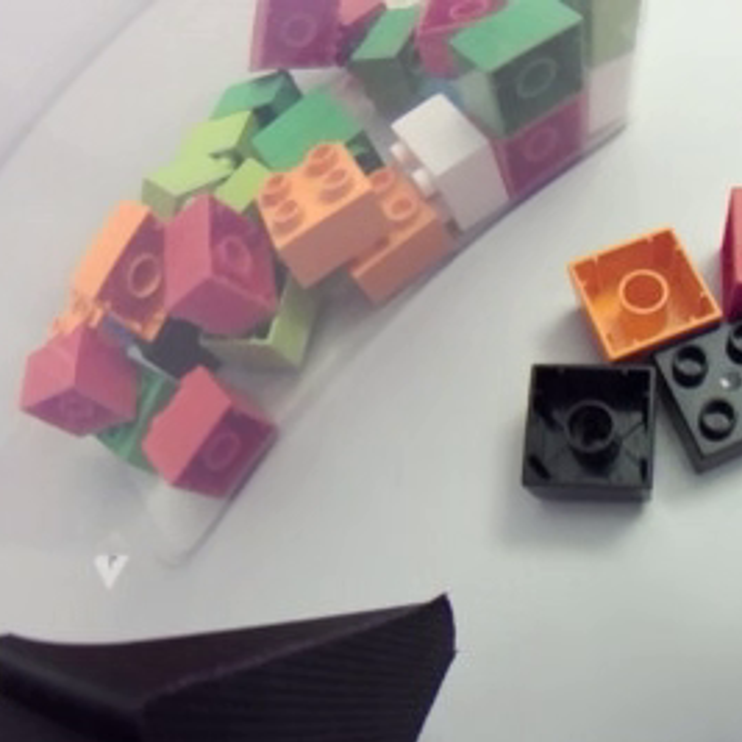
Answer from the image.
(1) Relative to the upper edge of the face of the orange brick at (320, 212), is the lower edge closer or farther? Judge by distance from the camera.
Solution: Farther.
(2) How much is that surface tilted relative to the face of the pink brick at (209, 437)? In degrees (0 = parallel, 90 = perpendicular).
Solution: 3 deg.
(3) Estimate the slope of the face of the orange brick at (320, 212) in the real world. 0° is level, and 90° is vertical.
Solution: 85 deg.
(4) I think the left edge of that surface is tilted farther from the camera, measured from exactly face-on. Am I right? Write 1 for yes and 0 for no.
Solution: 0
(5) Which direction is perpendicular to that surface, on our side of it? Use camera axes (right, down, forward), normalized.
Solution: (0.60, 0.64, -0.47)
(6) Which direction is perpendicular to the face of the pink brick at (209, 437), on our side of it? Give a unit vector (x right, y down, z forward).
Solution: (0.62, 0.61, -0.49)
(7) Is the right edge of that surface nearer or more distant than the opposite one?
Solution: More distant.
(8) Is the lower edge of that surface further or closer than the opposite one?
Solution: Further.
